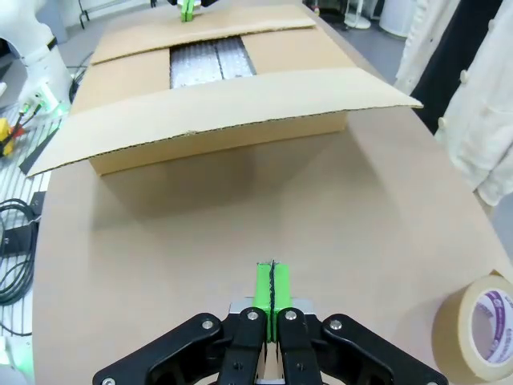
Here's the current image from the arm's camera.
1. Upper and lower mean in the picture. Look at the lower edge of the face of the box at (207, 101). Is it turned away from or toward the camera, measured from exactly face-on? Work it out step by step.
Normal (right, down, forward): x=-0.07, y=-0.74, z=-0.66
Result: Toward
